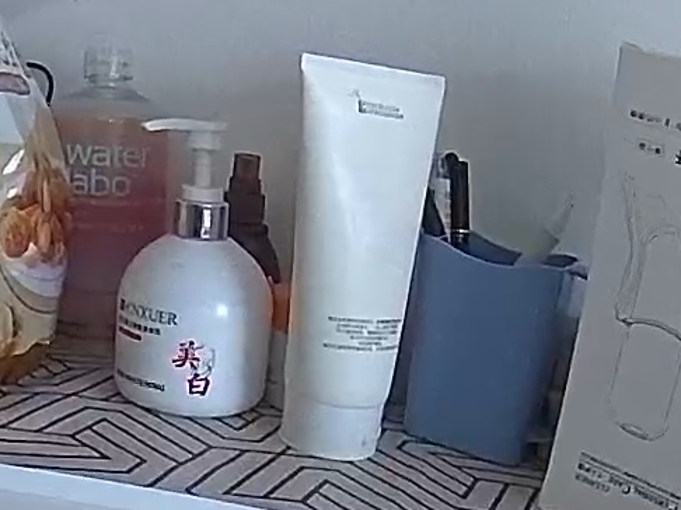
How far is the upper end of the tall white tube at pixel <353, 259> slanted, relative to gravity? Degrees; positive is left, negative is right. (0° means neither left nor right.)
1
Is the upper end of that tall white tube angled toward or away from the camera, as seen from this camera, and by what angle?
6 degrees toward.
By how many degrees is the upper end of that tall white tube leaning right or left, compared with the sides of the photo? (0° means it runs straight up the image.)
6 degrees right.
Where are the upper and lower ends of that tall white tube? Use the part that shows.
<371, 63> and <327, 458>
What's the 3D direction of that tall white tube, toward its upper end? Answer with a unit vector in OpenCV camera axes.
(0.13, -0.99, -0.10)
